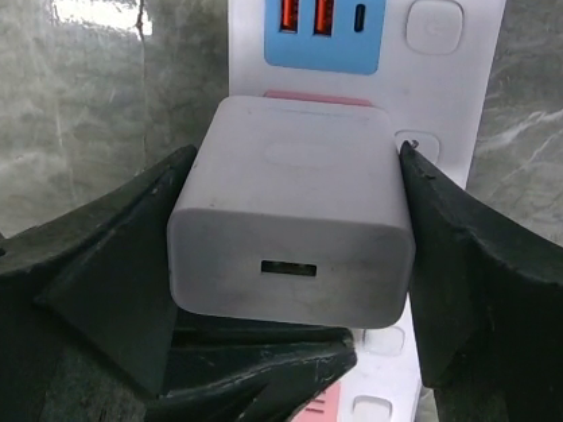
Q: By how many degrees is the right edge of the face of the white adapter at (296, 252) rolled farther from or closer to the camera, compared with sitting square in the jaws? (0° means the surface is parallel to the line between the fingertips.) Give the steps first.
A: Normal (right, down, forward): [-0.10, 0.57, -0.82]
Line between the fingertips: [1.00, 0.01, -0.07]
Result: 2° closer
